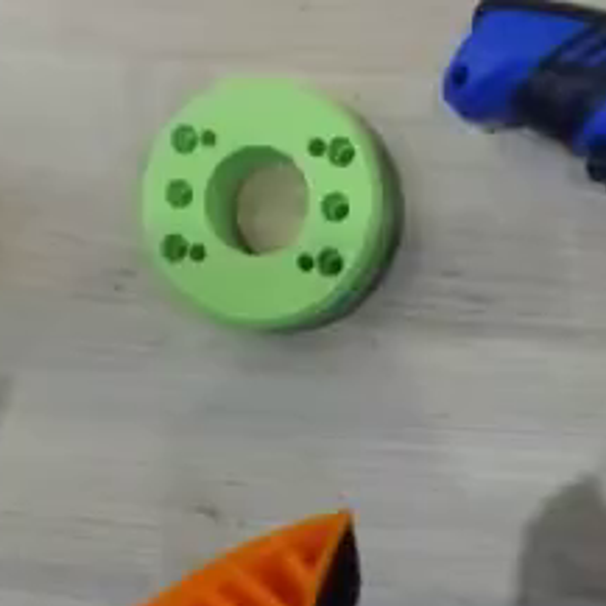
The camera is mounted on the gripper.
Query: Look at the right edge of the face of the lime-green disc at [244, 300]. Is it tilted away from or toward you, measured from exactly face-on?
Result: Toward.
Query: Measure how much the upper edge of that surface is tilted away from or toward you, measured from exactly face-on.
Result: Away by 9°.
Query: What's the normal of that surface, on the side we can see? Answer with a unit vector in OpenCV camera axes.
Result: x=-0.39, y=-0.14, z=-0.91
